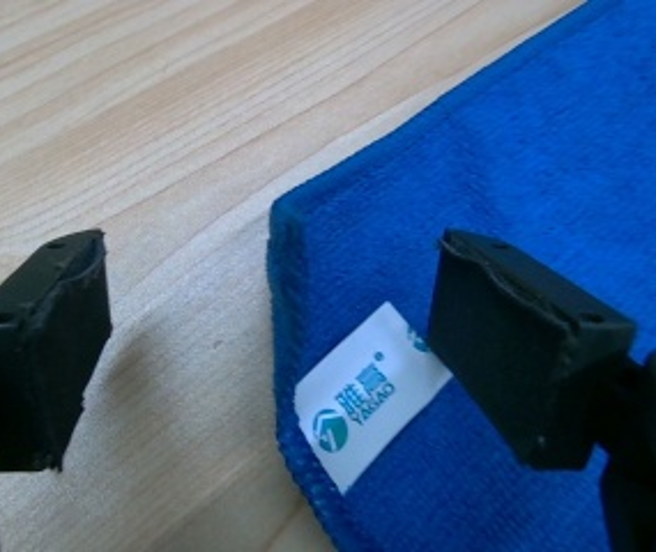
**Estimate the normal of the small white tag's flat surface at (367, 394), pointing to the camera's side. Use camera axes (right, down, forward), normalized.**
(0.17, -0.44, -0.88)

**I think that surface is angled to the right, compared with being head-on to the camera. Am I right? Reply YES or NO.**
YES

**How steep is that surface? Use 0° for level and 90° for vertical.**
2°

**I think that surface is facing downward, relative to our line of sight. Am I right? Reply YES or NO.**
NO

